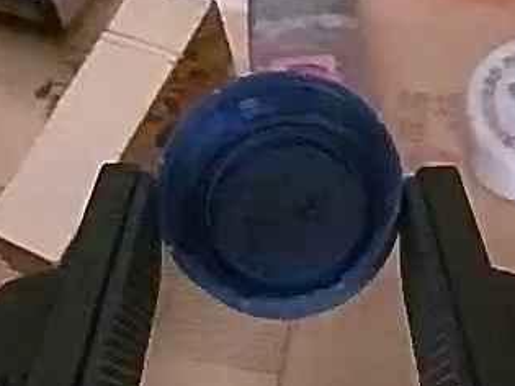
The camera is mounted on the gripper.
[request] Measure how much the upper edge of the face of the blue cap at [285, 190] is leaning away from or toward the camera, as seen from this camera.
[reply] Away by 5 deg
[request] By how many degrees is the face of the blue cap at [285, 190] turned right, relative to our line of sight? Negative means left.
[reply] -1
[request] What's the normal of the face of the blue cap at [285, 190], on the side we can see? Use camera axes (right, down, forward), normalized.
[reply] [-0.04, -0.09, -1.00]
